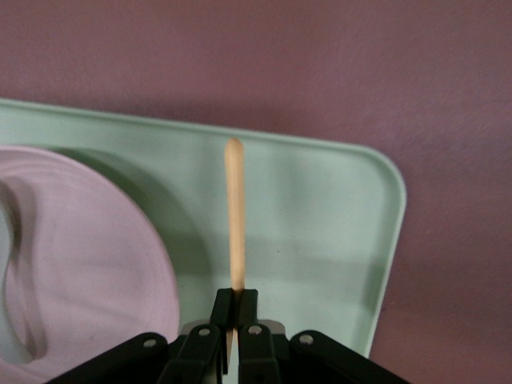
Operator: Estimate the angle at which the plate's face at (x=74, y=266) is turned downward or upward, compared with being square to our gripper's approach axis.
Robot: 5° down
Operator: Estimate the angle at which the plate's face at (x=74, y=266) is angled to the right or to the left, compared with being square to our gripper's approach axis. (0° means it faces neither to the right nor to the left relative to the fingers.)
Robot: 6° left
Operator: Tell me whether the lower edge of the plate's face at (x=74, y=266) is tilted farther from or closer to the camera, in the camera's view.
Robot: farther
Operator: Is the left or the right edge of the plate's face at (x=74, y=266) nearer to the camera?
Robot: right
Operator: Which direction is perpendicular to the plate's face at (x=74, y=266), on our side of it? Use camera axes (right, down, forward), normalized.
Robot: [-0.09, 0.19, -0.98]
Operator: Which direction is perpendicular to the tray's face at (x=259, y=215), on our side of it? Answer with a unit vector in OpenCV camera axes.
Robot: [-0.11, 0.20, -0.97]
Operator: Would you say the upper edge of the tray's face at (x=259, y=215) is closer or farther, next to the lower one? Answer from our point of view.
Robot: closer
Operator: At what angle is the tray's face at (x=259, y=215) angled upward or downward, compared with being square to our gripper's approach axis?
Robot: 5° down
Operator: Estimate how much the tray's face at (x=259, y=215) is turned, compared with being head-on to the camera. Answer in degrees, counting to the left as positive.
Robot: 6
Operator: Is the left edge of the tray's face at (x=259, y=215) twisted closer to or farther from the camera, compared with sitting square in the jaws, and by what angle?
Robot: 6° farther
